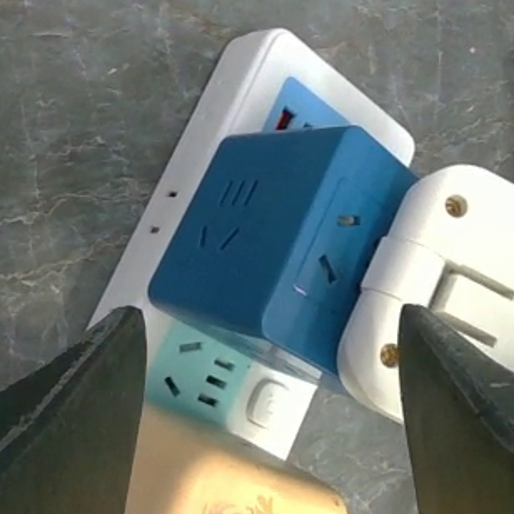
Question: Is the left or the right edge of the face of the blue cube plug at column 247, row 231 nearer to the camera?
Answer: right

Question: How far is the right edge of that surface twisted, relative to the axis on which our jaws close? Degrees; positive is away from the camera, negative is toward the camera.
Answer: -40

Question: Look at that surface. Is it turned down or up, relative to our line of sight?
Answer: up

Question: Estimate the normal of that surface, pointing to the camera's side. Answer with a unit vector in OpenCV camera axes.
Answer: [-0.66, -0.48, -0.58]

